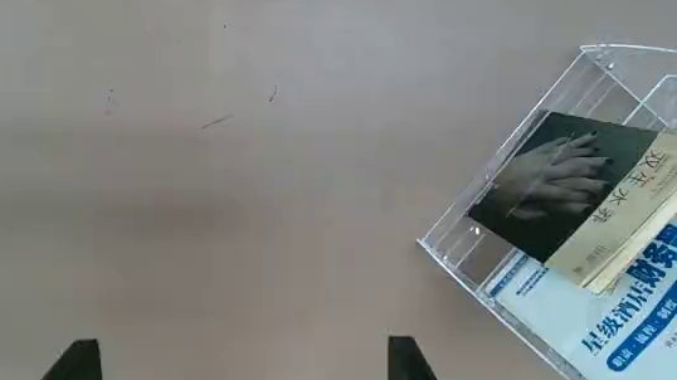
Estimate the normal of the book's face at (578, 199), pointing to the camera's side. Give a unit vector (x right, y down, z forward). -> (-0.75, -0.55, -0.38)
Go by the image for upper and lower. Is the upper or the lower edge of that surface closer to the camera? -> Lower
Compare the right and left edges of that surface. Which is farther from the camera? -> Left
